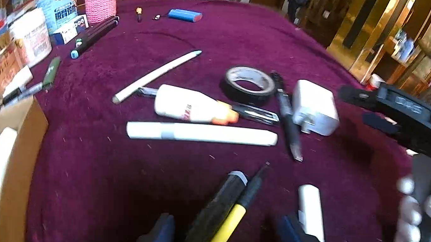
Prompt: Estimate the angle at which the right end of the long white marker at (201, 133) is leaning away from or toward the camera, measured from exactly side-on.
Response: away from the camera by 4 degrees

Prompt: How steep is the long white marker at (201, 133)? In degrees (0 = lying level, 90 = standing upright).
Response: 0 degrees

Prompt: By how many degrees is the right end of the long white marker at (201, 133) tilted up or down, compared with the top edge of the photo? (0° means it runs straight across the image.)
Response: down by 4 degrees

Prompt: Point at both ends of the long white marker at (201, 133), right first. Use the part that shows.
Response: (277, 139) and (126, 130)

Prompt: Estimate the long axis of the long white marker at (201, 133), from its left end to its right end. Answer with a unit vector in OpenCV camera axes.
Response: [0.99, 0.08, 0.13]

